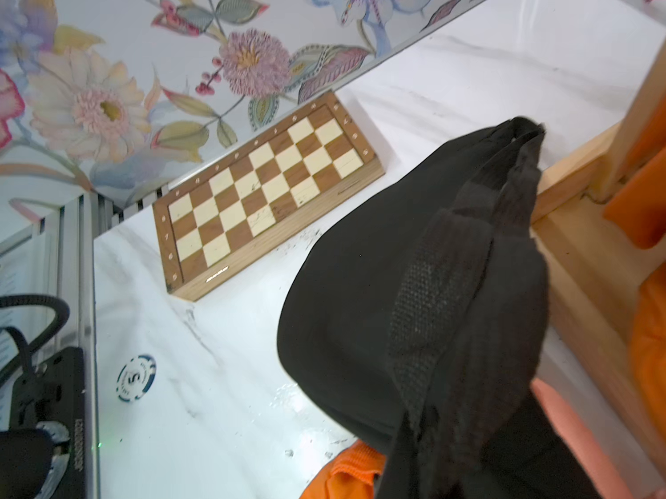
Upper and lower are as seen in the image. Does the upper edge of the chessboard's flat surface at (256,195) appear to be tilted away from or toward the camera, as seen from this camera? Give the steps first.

Normal (right, down, forward): [-0.44, -0.39, -0.81]
Result: Away from the camera.

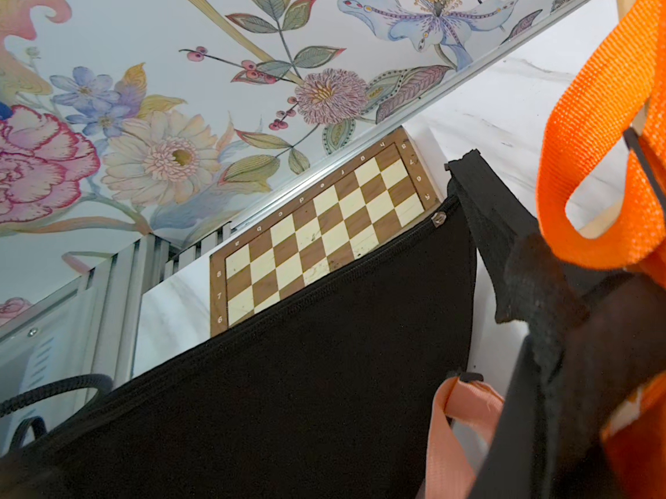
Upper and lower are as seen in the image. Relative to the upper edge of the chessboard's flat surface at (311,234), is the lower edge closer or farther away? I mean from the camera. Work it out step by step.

Normal (right, down, forward): [-0.62, -0.37, -0.69]
Result: Closer.

